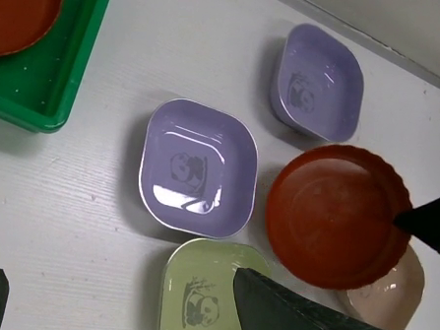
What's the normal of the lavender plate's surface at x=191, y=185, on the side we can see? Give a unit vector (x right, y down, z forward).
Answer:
x=0.56, y=-0.21, z=-0.80
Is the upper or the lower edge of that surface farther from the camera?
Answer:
The upper edge.
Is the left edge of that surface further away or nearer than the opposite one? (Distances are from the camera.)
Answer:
Nearer.
